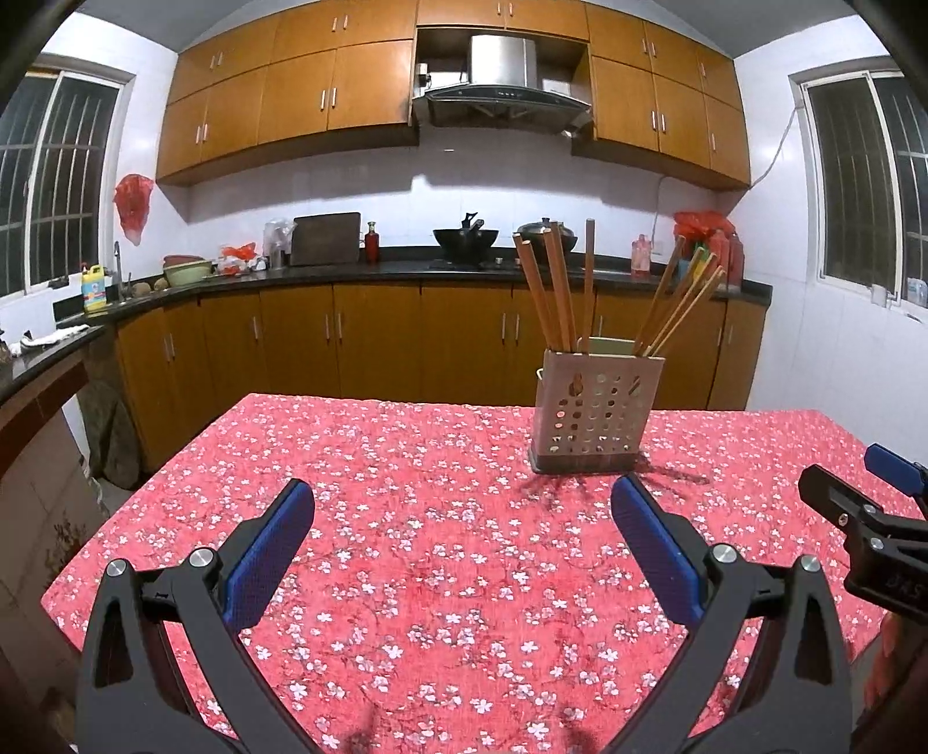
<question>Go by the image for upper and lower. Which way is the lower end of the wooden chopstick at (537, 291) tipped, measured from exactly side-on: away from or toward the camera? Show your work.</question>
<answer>Ends: lower (553, 350); upper (519, 232)
Axis, upper to lower (right, down, forward): [0.35, 0.76, 0.55]
Result: away from the camera</answer>
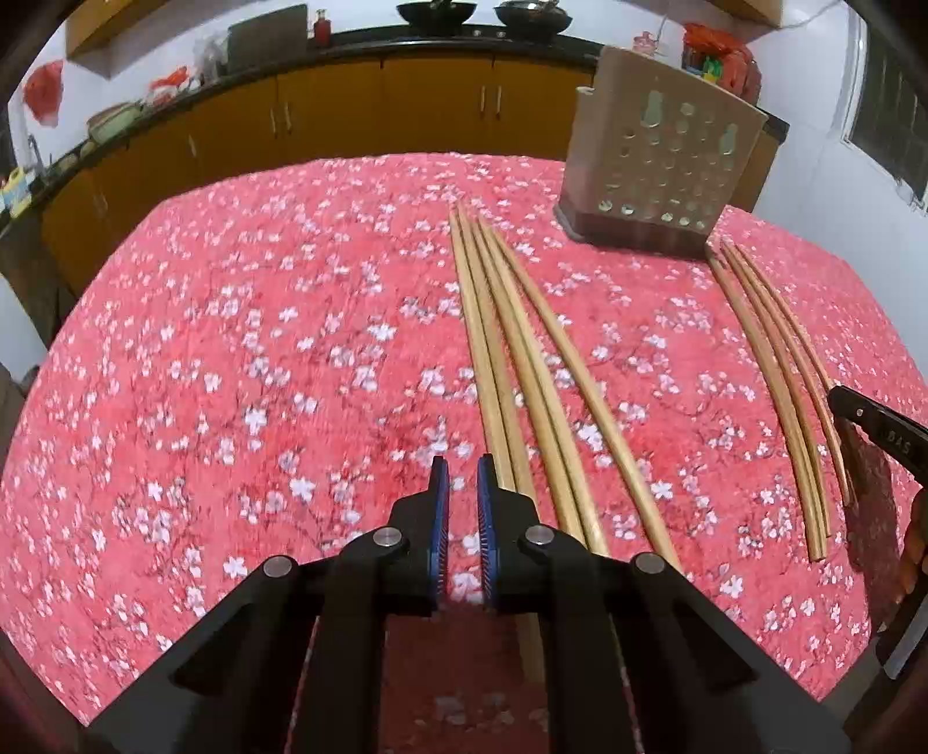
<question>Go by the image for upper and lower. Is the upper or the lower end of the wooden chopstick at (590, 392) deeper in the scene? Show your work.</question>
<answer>Ends: upper (485, 219); lower (673, 574)
Axis, lower to upper (right, down, forward): [-0.27, -0.78, 0.56]
Result: the upper end</answer>
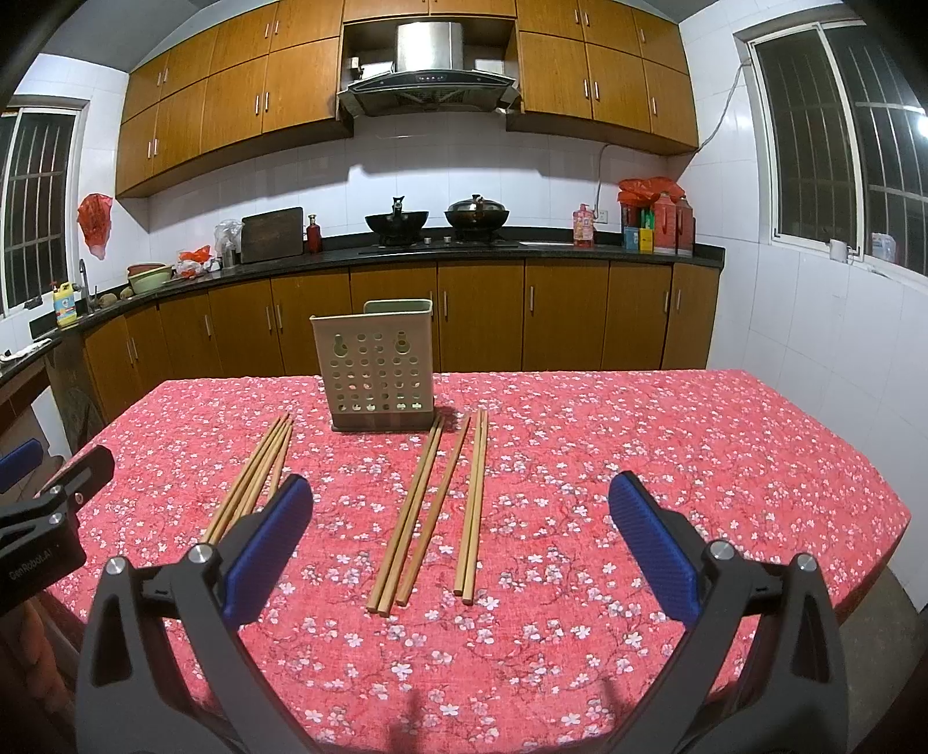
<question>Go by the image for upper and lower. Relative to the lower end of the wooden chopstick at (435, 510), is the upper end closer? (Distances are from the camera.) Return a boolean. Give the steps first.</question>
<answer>Ends: upper (469, 414); lower (400, 605)
Axis, lower to upper (right, down, forward): [0.19, -0.42, 0.89]
Result: false</answer>
